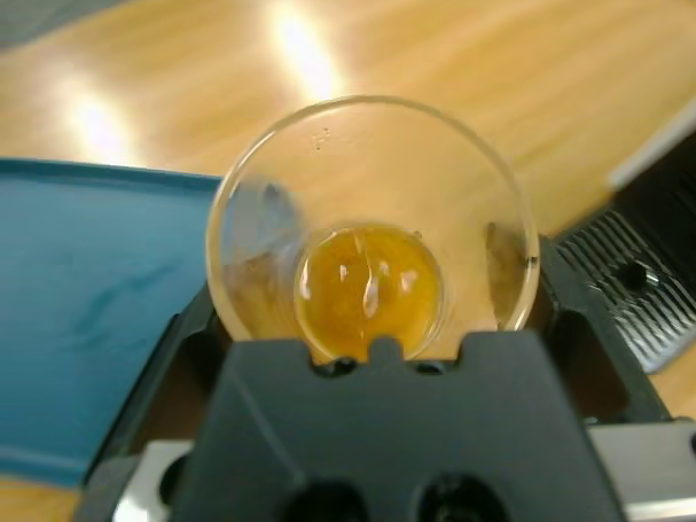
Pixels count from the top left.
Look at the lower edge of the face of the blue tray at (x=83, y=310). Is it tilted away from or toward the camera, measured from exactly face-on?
Toward the camera.
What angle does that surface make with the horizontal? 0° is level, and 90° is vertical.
1 degree.
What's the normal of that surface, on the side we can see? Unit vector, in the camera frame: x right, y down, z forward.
(-0.02, -0.31, -0.95)
